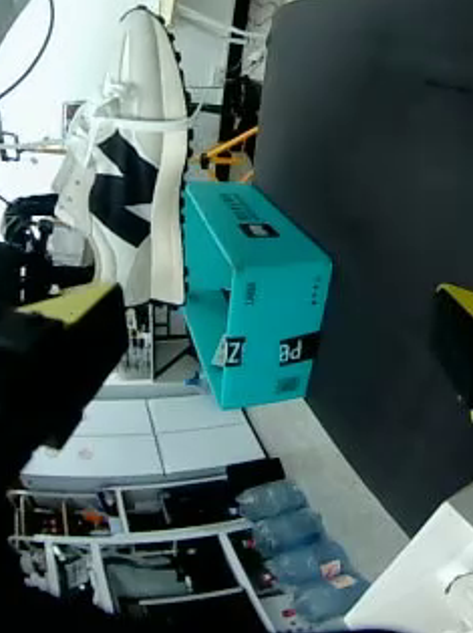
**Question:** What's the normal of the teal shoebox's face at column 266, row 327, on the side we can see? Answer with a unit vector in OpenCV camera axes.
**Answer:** x=0.31, y=0.54, z=-0.78

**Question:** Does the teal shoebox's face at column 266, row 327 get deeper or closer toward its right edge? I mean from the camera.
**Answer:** deeper

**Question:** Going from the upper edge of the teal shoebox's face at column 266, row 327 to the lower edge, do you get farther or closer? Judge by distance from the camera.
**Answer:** farther

